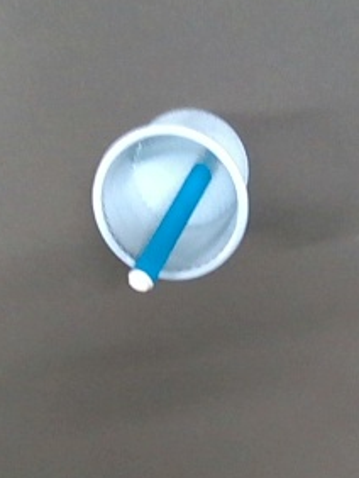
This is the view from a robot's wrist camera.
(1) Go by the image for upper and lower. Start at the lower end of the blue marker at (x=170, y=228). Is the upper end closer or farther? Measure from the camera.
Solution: farther
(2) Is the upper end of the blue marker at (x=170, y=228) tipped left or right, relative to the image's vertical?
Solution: right
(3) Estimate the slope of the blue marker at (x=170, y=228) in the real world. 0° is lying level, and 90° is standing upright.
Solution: 55 deg
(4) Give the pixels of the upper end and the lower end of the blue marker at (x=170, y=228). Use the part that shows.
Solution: (x=207, y=165) and (x=135, y=289)
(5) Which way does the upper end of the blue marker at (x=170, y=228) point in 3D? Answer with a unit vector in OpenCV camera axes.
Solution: x=0.41, y=-0.70, z=0.58
